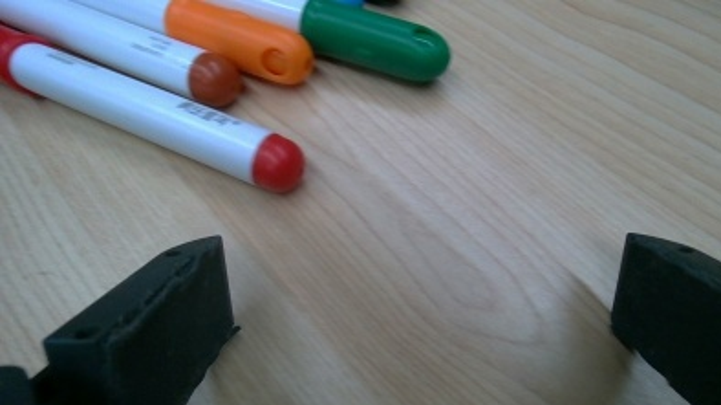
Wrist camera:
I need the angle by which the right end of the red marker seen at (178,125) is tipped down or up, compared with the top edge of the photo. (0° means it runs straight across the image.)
23° down
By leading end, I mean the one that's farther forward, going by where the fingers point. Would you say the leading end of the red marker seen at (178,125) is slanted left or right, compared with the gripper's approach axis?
left
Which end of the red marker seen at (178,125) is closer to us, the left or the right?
right
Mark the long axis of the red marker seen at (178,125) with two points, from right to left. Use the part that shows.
(302,177) and (1,51)
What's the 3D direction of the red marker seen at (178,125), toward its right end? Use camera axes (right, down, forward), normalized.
(0.89, 0.37, -0.25)
